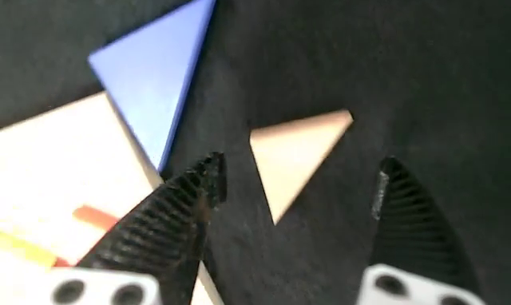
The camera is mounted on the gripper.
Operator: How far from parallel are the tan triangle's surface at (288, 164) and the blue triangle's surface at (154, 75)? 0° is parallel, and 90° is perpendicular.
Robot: 2 degrees
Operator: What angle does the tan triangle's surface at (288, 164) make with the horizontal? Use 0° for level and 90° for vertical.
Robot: 2 degrees
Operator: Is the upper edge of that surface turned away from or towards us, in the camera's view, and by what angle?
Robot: 27 degrees towards
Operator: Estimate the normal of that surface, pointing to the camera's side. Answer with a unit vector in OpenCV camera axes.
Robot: (-0.10, 0.43, -0.90)
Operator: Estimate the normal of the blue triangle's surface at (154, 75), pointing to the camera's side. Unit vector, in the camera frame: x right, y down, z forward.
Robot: (-0.10, 0.46, -0.88)
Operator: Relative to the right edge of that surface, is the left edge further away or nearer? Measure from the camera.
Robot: further away
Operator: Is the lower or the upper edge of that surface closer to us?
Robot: upper
